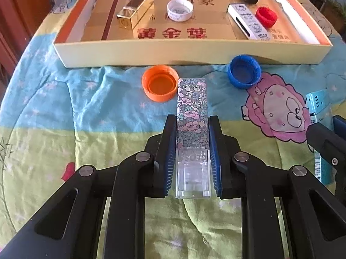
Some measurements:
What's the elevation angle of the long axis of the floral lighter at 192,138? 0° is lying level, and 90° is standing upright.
4°
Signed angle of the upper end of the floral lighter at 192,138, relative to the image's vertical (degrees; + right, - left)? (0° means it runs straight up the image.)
-1
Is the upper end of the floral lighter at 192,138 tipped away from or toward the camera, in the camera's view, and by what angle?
15° away from the camera
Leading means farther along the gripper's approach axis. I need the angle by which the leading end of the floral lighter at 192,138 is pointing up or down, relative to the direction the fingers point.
41° up
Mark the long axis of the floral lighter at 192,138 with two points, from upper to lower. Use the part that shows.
192,78 and 193,198
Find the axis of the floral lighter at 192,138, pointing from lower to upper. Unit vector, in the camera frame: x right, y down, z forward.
(0.03, -0.96, 0.28)
